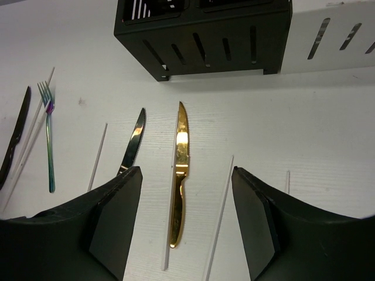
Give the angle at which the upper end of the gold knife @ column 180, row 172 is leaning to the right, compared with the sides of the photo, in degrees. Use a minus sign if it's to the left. 3
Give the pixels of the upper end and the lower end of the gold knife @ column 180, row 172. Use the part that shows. column 184, row 102 and column 176, row 248
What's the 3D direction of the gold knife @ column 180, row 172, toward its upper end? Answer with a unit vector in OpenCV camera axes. (0.05, -0.98, 0.18)
